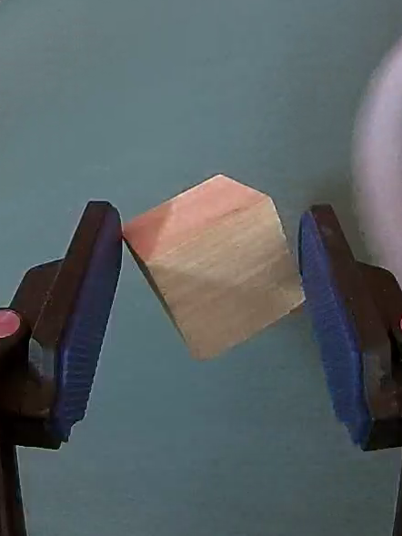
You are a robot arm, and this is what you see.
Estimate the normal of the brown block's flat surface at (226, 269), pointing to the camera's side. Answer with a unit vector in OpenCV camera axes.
[0.45, 0.13, -0.89]
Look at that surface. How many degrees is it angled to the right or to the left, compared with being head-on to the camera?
29° right
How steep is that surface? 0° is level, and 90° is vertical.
57°
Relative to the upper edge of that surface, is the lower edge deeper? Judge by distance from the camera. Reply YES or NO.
YES
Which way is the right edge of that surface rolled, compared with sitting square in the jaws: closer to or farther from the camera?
farther
